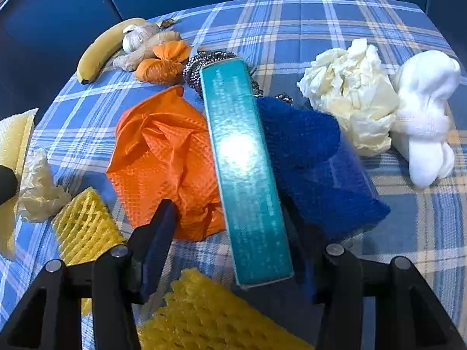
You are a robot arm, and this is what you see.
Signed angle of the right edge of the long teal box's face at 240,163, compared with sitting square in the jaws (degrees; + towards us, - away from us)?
11
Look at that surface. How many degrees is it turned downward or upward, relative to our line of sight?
12° upward
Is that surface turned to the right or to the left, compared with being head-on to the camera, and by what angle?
8° to the left
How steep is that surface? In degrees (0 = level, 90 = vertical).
18°
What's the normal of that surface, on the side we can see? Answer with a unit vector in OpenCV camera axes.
(-0.16, -0.16, -0.97)
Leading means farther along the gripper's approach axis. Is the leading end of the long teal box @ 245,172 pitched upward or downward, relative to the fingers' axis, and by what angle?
57° upward
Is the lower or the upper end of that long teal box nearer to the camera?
the lower end
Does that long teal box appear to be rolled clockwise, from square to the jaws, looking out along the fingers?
no
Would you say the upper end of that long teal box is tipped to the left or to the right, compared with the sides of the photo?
to the left
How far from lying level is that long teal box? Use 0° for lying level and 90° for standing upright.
18°
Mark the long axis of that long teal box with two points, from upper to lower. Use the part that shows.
221,60 and 267,283
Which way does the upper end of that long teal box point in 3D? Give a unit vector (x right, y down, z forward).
(-0.19, -0.97, 0.18)
